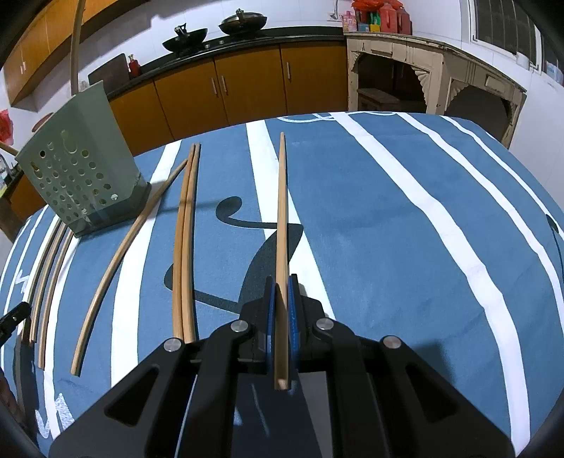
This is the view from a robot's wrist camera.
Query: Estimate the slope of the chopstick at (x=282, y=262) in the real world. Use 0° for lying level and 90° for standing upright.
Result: 2 deg
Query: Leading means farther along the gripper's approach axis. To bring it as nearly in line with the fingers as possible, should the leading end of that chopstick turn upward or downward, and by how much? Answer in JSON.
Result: {"turn": "down", "degrees": 33}
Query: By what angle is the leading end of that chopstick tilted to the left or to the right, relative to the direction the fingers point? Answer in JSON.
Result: {"direction": "none", "degrees": 0}
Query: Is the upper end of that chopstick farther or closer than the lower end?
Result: Farther
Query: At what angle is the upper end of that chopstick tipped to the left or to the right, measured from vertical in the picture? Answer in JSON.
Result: {"direction": "none", "degrees": 0}
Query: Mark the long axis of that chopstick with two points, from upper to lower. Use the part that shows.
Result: (x=282, y=132) and (x=281, y=390)
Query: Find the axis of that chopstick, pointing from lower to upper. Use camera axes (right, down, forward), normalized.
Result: [0.01, -0.74, 0.67]
